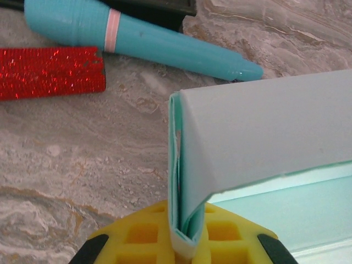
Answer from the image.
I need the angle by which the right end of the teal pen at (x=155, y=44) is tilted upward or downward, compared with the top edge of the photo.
16 deg down
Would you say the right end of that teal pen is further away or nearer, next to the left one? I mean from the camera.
Further away
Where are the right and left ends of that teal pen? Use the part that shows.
(x=261, y=75) and (x=24, y=7)
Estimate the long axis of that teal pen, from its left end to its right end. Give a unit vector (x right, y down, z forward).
(0.92, 0.12, 0.37)
